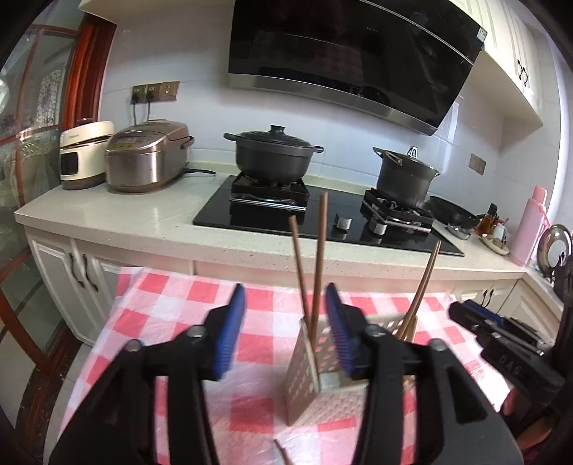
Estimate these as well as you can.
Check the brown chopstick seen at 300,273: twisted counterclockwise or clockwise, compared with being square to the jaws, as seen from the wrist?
counterclockwise
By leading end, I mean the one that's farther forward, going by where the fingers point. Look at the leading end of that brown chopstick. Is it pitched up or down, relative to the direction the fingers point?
up
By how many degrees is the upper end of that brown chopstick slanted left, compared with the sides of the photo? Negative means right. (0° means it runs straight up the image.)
8
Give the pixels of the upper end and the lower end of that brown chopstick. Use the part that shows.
291,215 and 308,331
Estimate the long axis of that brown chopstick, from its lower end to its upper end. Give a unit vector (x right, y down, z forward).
[-0.15, -0.99, 0.05]
